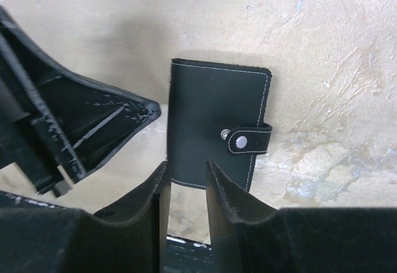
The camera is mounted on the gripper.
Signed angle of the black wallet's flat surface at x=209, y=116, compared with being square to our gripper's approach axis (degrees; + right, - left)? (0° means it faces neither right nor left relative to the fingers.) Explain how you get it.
Normal (right, down, forward): x=-0.24, y=0.32, z=-0.92
Fingers: x=-0.02, y=-0.77, z=0.64
Result: -18
